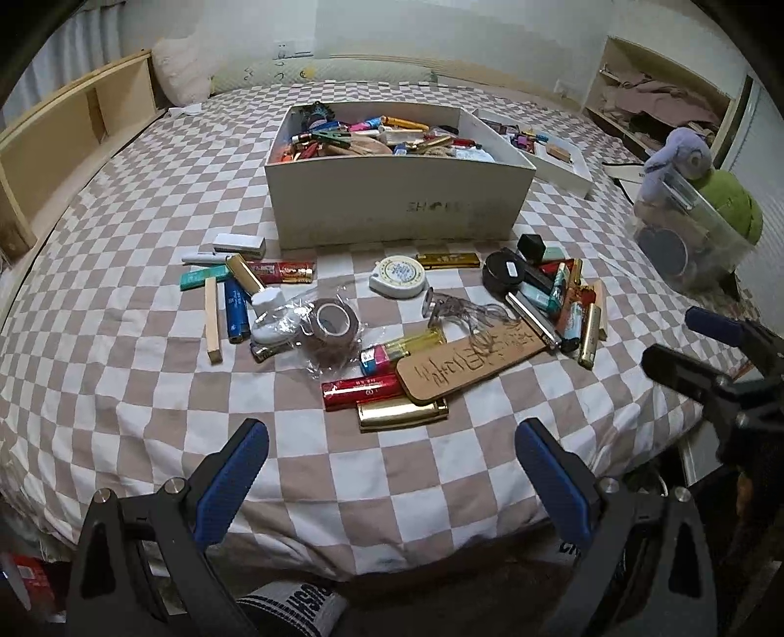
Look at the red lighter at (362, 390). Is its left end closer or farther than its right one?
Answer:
Closer
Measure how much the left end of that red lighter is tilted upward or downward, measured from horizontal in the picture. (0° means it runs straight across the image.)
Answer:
10 degrees downward
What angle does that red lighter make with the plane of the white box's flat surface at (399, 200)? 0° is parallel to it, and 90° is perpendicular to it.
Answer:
4 degrees
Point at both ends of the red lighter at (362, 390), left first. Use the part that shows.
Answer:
(322, 397) and (402, 383)
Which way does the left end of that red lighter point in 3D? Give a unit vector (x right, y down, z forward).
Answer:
x=-0.96, y=0.12, z=-0.27
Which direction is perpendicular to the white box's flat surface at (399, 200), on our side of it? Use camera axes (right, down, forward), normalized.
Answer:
x=0.18, y=0.81, z=-0.56
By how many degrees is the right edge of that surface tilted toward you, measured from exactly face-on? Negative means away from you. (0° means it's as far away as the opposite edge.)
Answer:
-13
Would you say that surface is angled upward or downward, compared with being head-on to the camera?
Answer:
Downward
